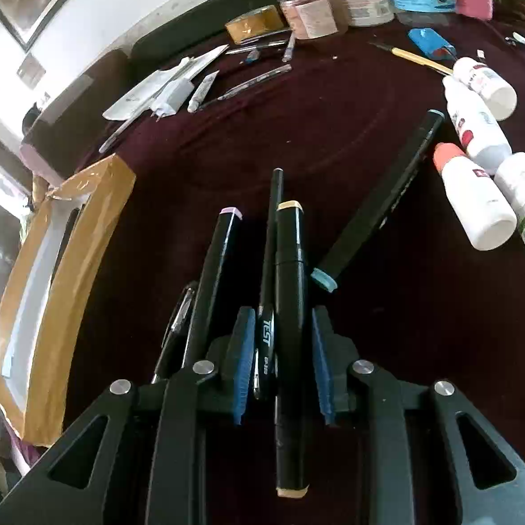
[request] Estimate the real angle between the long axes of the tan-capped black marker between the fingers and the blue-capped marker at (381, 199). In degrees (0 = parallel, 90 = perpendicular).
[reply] 45 deg.
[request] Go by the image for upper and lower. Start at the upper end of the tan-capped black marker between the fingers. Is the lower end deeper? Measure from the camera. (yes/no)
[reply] No.
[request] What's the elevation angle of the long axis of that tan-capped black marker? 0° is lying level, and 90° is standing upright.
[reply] 7 deg.
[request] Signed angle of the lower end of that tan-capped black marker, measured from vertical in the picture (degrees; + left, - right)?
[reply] 0
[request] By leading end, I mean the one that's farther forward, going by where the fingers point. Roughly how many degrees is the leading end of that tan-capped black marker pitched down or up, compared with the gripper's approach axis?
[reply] 38 deg up.
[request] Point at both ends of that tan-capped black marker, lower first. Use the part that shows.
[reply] (289, 497) and (288, 200)
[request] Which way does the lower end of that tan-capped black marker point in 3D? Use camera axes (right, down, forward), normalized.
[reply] (-0.05, 0.83, -0.56)
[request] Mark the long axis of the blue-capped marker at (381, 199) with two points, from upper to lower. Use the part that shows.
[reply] (440, 111) and (317, 285)
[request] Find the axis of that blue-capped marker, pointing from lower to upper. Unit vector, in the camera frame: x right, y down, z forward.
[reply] (0.64, -0.76, 0.08)
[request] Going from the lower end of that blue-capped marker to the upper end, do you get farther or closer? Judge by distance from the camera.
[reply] Farther.
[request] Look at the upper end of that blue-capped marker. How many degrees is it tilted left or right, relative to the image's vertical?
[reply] 35 deg right.
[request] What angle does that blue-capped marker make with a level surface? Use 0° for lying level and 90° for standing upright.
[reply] 0 deg.
